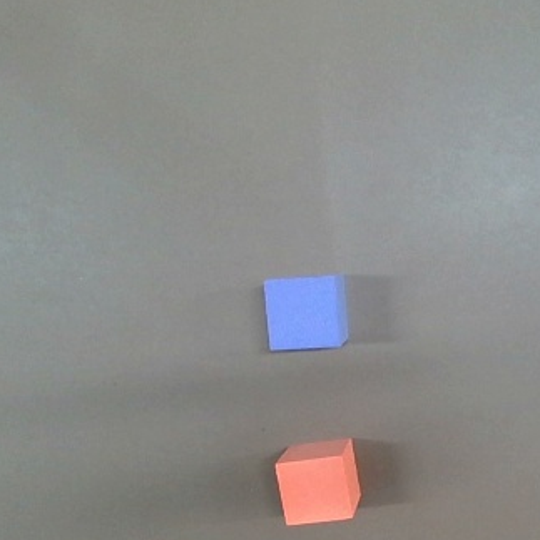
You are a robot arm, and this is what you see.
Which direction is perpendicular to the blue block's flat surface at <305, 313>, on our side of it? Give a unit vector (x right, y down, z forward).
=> x=-0.26, y=0.04, z=-0.96
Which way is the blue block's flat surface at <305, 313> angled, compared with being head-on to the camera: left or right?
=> Left
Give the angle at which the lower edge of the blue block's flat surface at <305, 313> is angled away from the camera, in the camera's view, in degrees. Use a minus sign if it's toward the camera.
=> 6
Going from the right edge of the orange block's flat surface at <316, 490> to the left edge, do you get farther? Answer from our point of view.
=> Yes
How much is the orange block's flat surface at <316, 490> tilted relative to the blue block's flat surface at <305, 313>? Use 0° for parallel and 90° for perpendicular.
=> 2 deg
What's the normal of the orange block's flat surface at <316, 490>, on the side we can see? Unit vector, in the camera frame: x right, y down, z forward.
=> x=-0.25, y=0.01, z=-0.97
